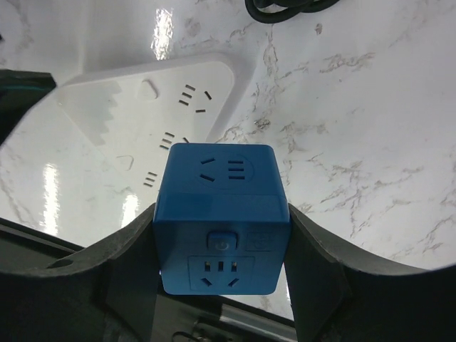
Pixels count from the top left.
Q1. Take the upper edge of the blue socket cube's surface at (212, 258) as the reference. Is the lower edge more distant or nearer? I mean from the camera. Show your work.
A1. Normal (right, down, forward): x=0.03, y=0.56, z=-0.83
Result: More distant.

